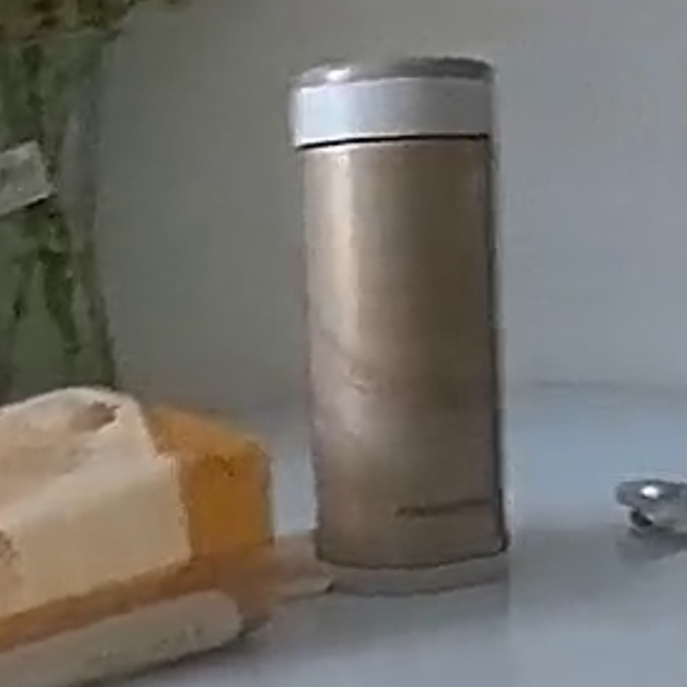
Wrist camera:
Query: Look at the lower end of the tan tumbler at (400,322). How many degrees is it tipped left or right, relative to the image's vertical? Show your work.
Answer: Ends: lower (405,589); upper (398,59)
Result: 1° right
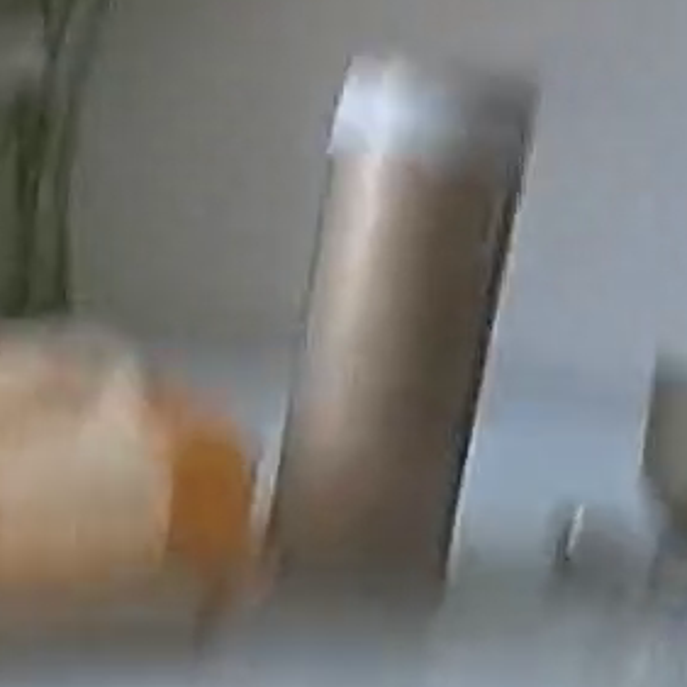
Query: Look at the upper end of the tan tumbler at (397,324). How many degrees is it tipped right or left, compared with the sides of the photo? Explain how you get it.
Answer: Ends: upper (445,65); lower (350,587)
Result: 10° right
